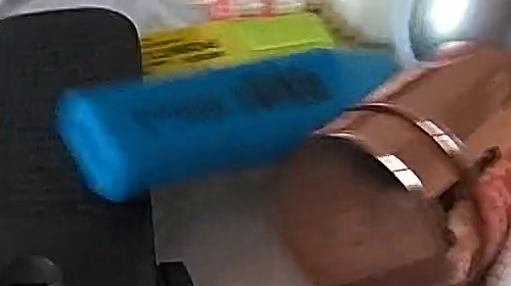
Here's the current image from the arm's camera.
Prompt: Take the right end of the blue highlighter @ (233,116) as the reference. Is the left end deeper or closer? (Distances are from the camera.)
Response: Closer.

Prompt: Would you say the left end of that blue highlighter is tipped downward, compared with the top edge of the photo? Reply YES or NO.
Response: YES

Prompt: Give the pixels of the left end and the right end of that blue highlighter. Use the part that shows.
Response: (66,164) and (397,65)

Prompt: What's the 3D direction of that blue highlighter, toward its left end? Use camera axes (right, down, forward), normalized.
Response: [-0.78, 0.25, -0.58]

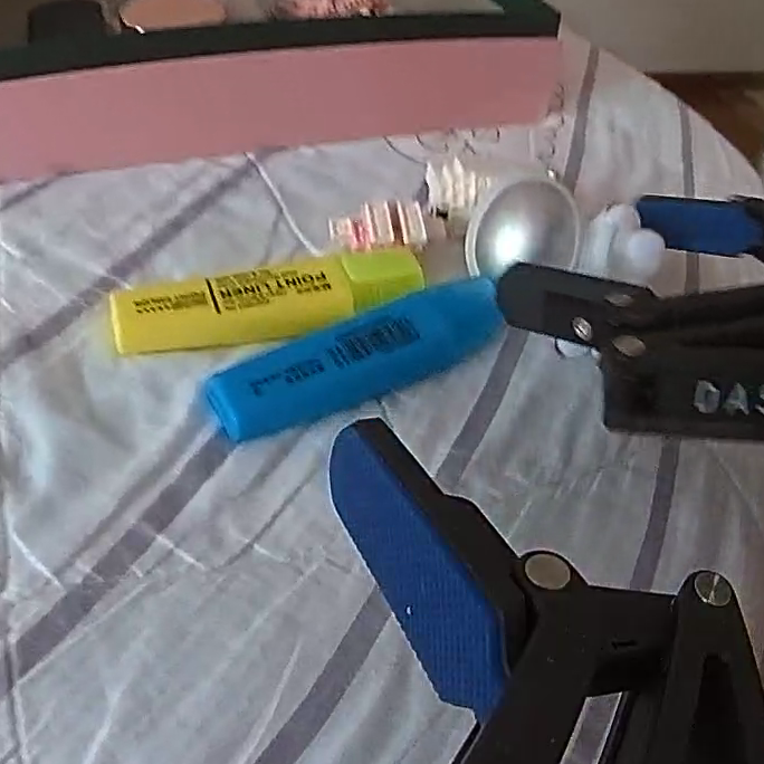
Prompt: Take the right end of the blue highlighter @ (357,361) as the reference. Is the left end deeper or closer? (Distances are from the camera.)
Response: Closer.

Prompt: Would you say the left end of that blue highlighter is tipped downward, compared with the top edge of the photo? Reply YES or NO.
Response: YES

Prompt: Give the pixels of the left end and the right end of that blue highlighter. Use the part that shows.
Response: (211,416) and (499,299)

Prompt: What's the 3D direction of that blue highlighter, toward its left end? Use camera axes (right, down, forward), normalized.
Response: [-0.81, 0.32, -0.49]

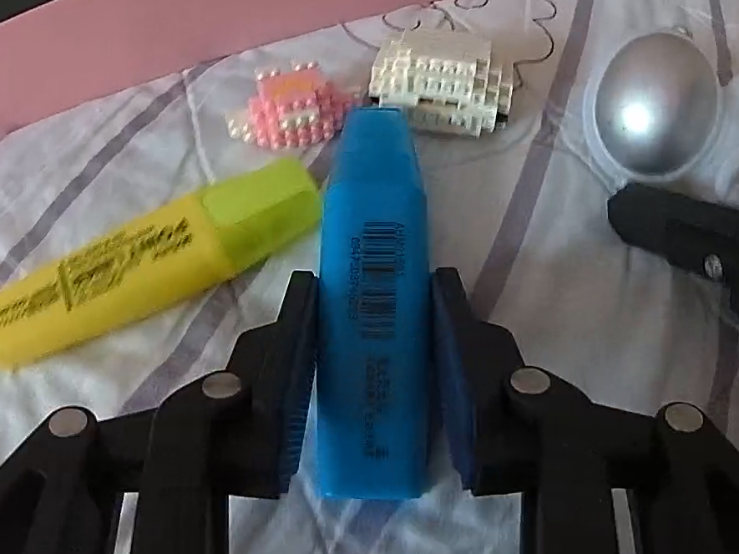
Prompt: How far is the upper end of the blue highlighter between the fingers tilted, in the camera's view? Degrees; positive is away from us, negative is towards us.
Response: 18

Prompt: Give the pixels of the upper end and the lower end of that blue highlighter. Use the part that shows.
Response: (379,106) and (374,501)

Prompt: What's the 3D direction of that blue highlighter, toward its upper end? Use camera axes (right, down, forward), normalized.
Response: [0.02, -0.95, 0.31]

